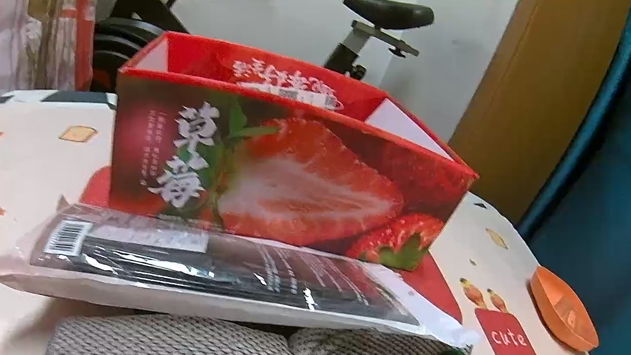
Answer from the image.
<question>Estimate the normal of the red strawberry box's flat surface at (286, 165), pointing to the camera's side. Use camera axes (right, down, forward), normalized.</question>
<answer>(0.19, 0.50, -0.85)</answer>
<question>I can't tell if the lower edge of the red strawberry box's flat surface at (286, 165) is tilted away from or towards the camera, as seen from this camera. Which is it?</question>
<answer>Away</answer>
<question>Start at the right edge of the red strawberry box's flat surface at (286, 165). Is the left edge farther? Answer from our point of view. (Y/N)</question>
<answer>N</answer>
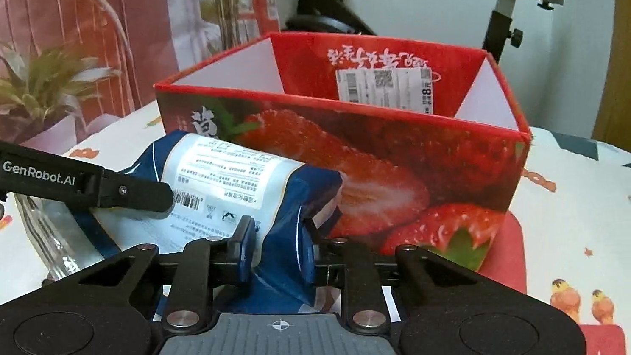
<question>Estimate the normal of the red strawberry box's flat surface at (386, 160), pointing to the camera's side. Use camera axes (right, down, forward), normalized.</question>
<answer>(-0.39, 0.55, -0.74)</answer>
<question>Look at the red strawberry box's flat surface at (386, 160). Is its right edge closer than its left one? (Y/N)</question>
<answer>Y</answer>
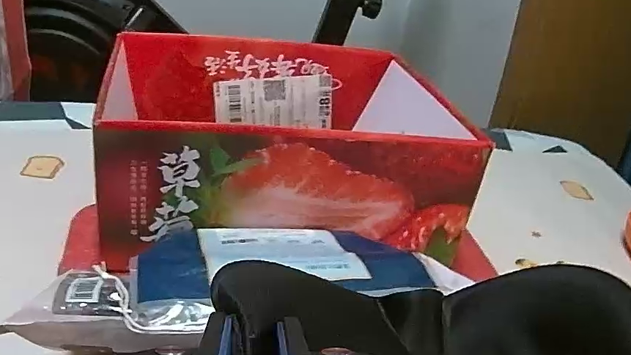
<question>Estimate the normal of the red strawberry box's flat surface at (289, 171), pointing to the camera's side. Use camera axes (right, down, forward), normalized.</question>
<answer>(0.22, 0.50, -0.84)</answer>
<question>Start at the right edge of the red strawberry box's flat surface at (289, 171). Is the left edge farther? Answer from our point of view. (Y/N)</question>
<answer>N</answer>
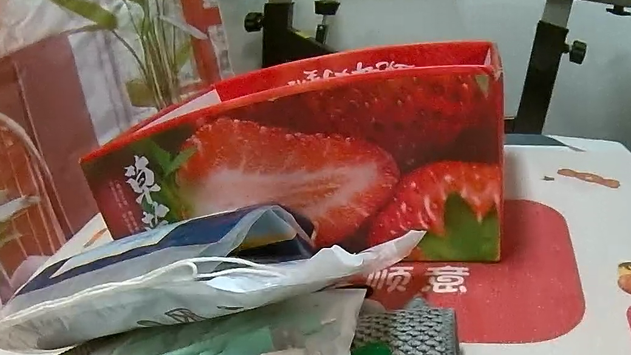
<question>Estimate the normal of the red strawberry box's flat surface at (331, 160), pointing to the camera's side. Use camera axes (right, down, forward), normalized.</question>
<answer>(-0.32, 0.39, -0.86)</answer>
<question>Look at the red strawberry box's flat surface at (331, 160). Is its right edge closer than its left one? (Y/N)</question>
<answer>Y</answer>
